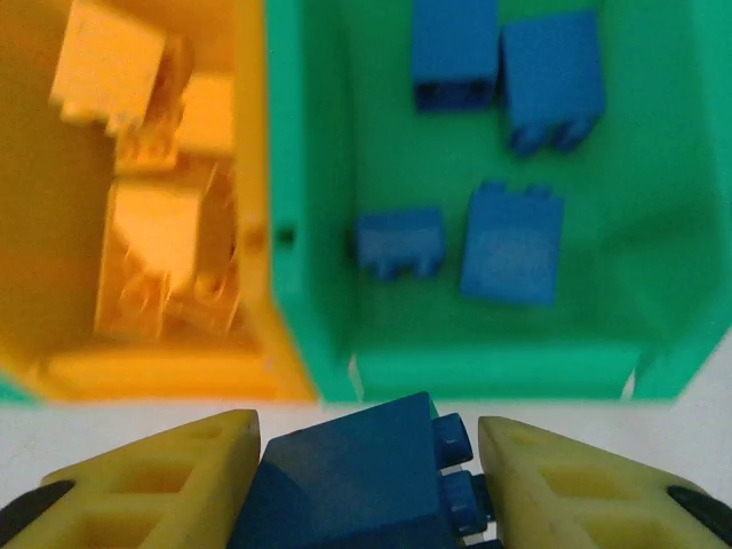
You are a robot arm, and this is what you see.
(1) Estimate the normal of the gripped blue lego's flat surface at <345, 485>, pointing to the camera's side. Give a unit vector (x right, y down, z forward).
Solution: (-0.37, -0.89, -0.28)
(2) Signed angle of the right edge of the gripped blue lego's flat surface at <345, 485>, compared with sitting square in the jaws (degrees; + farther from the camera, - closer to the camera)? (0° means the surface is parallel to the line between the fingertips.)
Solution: -22
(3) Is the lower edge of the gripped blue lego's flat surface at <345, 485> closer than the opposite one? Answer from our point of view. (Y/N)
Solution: Y
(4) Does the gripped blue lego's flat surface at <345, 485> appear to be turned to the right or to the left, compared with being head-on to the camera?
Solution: Left
